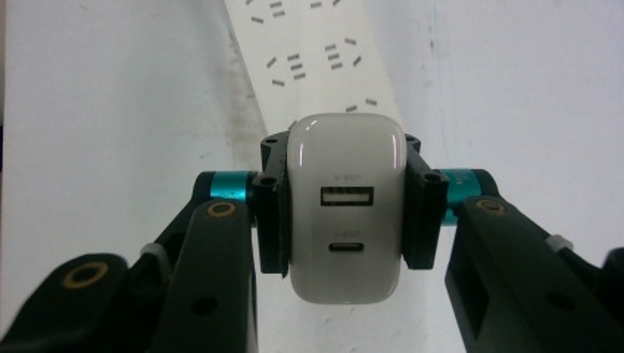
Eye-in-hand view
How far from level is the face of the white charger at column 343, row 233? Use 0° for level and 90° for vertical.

19°

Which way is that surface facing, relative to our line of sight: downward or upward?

Down

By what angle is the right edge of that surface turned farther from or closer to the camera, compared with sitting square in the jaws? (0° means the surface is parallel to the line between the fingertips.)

Closer by 3°

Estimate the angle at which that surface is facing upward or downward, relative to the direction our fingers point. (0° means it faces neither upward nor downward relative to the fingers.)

Up by 7°

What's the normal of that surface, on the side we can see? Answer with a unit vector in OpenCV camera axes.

x=-0.05, y=0.19, z=-0.98

